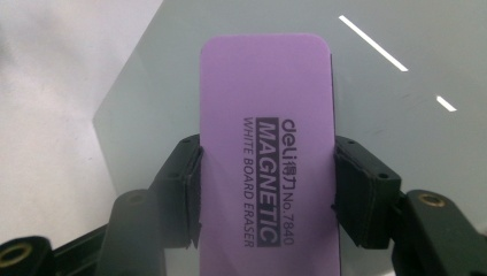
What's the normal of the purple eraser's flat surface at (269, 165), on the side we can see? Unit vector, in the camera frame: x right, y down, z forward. (-0.08, -0.06, -0.99)
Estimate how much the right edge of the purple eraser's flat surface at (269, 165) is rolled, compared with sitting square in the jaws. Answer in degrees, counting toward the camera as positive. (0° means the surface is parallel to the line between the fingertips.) 5
